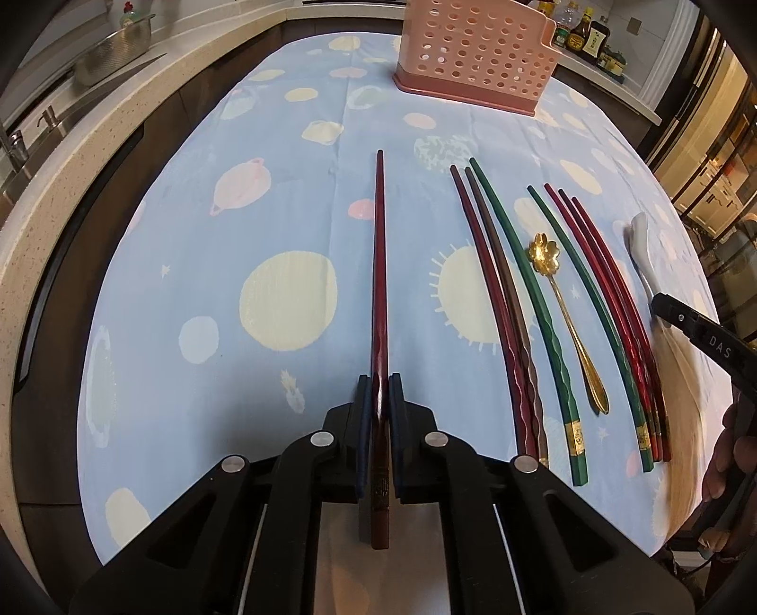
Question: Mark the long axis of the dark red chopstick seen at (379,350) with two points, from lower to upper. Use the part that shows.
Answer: (380,549) and (379,150)

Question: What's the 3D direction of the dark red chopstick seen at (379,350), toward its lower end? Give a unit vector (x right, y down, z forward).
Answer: x=0.00, y=0.89, z=-0.46

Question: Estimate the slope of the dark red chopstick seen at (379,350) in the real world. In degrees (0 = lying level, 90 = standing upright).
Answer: 3 deg

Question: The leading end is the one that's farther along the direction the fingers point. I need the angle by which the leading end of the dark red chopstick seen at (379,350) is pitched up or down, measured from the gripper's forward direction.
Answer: 47 deg up

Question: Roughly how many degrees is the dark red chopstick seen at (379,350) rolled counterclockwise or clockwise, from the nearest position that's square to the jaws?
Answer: 0 deg

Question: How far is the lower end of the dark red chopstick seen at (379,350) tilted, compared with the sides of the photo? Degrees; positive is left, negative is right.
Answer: 0

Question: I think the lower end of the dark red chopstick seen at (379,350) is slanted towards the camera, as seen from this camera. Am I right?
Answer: Yes

